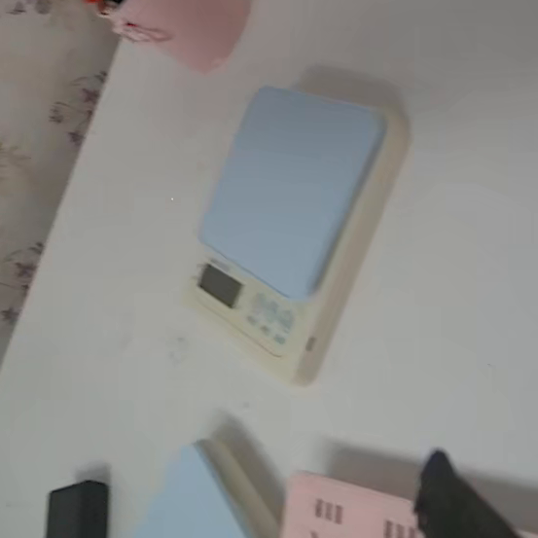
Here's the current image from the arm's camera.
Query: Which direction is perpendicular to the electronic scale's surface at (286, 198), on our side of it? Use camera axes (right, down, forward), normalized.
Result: (-0.66, -0.25, -0.71)
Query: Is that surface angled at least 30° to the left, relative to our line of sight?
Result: yes
